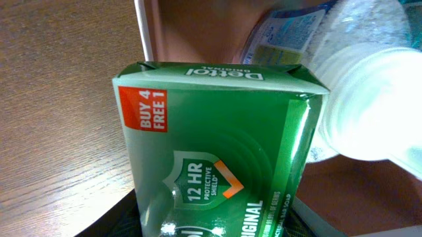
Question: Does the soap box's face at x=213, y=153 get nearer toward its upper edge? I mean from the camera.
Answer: yes

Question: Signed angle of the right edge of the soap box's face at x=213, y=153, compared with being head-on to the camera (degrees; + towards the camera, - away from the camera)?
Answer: 1

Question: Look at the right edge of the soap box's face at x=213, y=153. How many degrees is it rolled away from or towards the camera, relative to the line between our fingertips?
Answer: 1 degree towards the camera

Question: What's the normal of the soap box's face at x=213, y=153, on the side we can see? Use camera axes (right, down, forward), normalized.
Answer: [-0.03, 0.38, -0.92]

